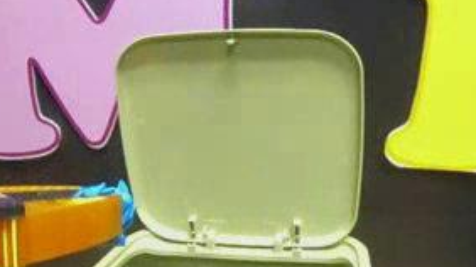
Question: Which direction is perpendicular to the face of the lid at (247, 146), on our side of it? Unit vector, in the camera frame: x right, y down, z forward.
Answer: [-0.21, 0.29, -0.94]

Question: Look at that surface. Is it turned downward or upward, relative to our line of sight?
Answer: Downward

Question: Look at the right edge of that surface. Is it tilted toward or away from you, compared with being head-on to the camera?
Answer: Toward me

